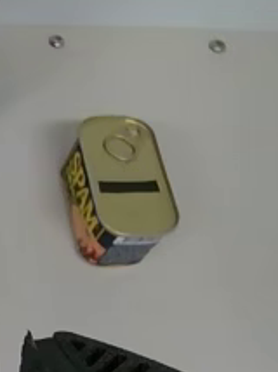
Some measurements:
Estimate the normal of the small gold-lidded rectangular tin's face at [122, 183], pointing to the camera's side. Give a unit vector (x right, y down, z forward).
(0.36, -0.56, -0.75)
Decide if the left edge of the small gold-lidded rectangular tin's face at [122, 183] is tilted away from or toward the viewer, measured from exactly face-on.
toward the viewer
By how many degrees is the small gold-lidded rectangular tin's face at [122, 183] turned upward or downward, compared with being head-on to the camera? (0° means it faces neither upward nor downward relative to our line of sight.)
37° upward
